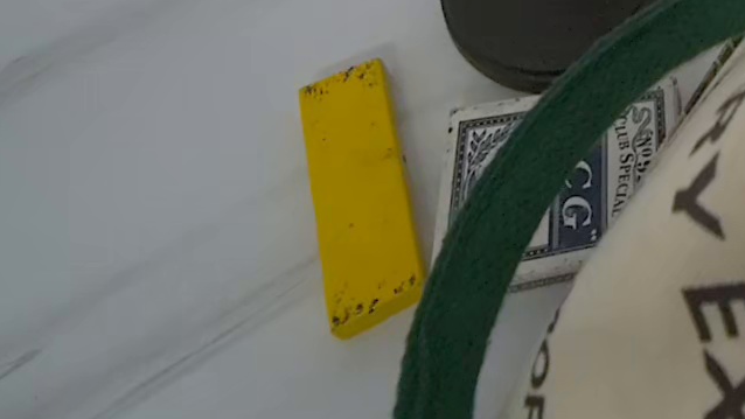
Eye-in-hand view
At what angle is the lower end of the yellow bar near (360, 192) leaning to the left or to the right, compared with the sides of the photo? To the right by 7 deg
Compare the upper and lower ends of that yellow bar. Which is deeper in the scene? The upper end
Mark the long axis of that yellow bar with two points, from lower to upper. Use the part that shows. (377, 326) and (345, 67)
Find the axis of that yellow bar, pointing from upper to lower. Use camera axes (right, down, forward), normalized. [0.22, 0.91, -0.36]
